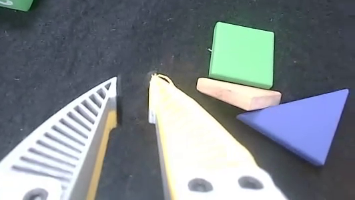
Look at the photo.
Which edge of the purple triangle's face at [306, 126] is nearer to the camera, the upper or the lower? The lower edge
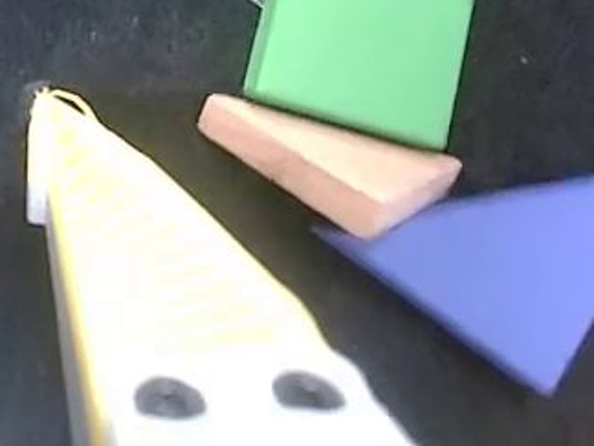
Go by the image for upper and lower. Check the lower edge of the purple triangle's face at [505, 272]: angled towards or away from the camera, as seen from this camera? Away from the camera
